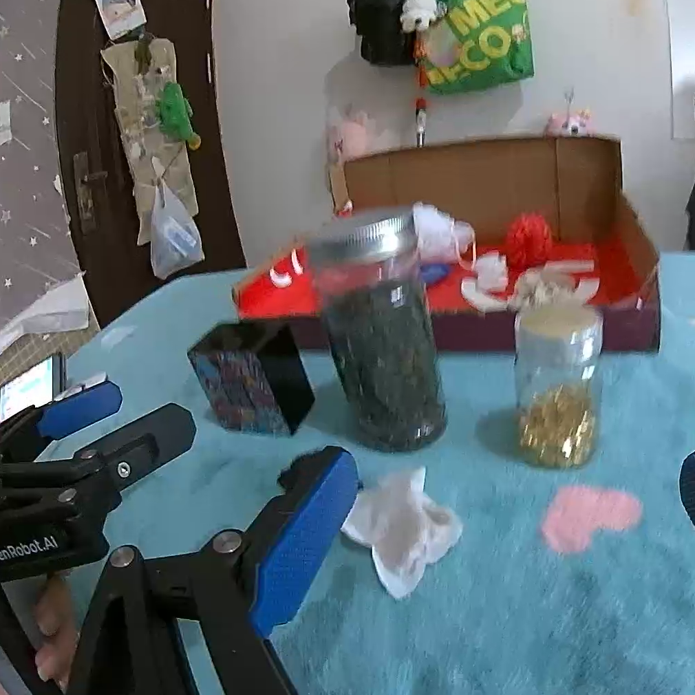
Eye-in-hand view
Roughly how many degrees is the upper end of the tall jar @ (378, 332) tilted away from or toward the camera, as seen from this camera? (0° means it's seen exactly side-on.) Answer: 28 deg toward the camera
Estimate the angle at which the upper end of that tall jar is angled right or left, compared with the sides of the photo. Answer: 12 deg left
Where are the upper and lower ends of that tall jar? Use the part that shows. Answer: (356, 212) and (408, 450)
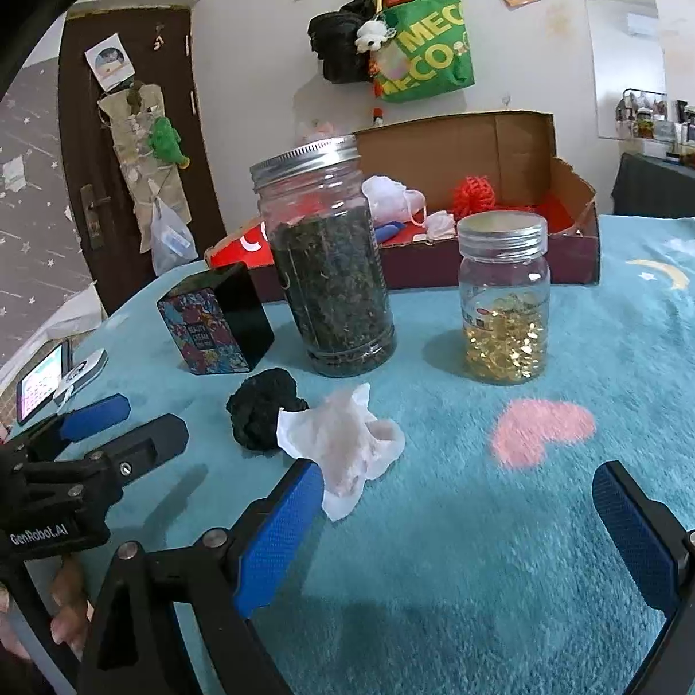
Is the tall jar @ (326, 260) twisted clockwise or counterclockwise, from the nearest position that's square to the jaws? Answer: counterclockwise
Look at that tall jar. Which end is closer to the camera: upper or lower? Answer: the upper end
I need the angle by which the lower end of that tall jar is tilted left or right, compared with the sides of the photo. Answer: 17 deg right
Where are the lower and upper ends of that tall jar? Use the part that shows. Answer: (365, 372) and (295, 147)
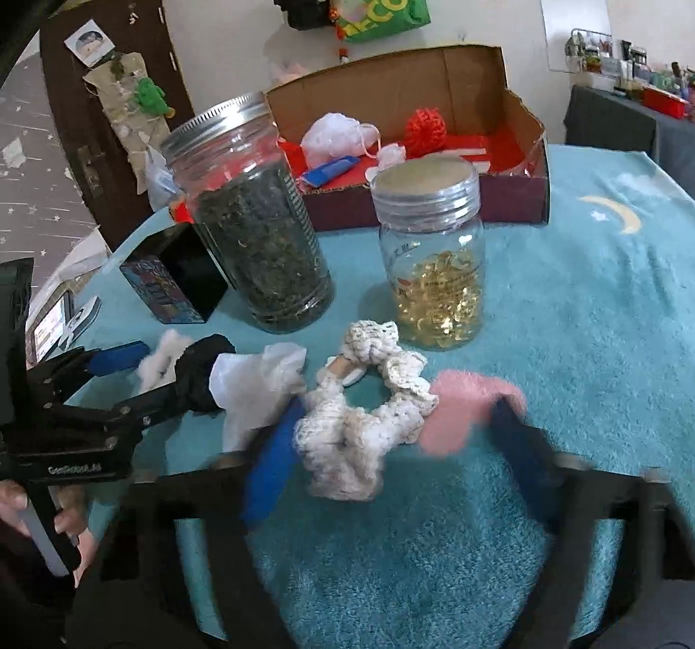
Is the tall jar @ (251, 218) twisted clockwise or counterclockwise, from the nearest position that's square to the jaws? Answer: counterclockwise
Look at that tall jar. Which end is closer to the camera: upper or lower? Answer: the upper end
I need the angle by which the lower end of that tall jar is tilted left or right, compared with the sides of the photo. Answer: 23 deg right
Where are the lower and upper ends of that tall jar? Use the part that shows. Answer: (302, 327) and (210, 108)
